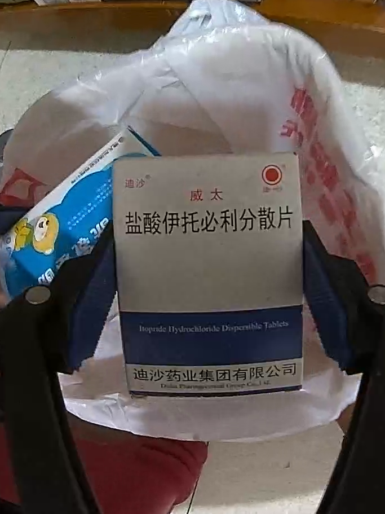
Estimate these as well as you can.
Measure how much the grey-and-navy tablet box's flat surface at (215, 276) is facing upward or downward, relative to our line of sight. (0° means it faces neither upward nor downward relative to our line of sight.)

down by 10 deg

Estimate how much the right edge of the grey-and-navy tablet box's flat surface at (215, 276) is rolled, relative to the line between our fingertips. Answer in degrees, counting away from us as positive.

-1

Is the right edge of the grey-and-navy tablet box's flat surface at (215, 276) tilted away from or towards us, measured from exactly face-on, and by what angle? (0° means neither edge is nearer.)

0 deg

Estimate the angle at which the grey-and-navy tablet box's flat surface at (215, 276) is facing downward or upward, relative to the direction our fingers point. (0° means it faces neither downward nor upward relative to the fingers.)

up by 27 deg

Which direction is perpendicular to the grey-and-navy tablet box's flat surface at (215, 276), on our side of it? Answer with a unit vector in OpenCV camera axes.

[-0.06, 0.11, -0.99]

